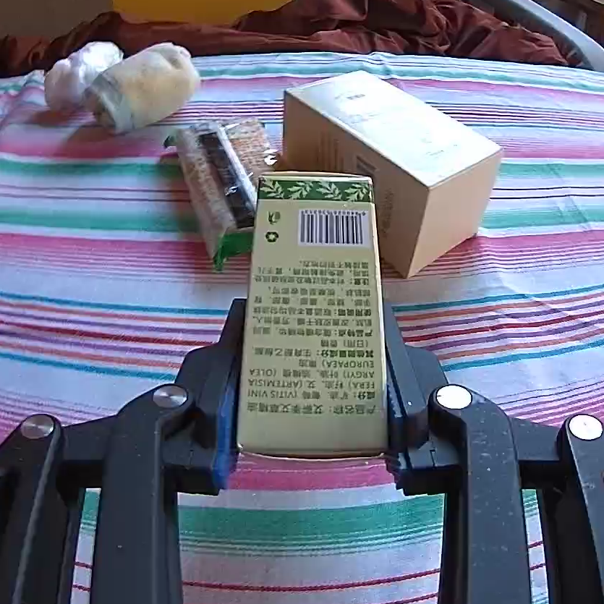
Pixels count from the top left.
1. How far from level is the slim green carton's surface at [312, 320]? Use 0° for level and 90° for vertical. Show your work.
Normal (right, down, forward): (0.03, -0.37, -0.93)
Up: (0.02, -0.62, -0.78)
Result: 17°.
